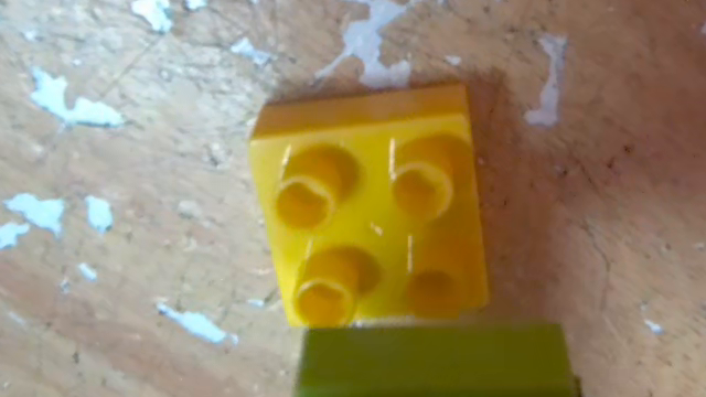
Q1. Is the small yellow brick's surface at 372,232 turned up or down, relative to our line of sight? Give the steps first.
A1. Normal (right, down, forward): (-0.09, 0.47, -0.88)
Result: Down.

